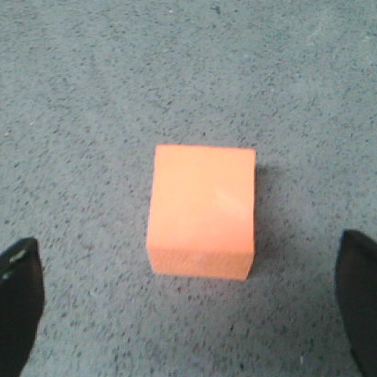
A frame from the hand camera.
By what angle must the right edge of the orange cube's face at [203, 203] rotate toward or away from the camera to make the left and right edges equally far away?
turn it 2° toward the camera
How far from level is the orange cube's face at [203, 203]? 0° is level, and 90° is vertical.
1°
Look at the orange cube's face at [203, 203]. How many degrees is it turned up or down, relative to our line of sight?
22° up
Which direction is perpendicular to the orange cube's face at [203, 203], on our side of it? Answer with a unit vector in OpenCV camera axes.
(0.00, -0.41, -0.91)
